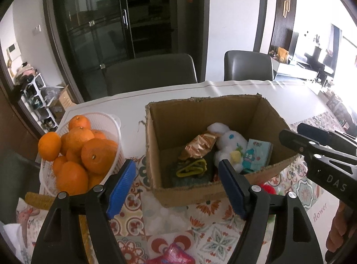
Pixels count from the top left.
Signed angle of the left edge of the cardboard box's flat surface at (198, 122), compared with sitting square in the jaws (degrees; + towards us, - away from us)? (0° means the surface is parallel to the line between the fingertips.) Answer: 7
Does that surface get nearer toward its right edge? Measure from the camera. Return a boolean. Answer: False
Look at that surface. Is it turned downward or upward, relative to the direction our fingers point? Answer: Down.
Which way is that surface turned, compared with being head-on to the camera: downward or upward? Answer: Down.
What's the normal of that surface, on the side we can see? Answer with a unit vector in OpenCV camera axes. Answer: x=0.13, y=0.76, z=-0.64
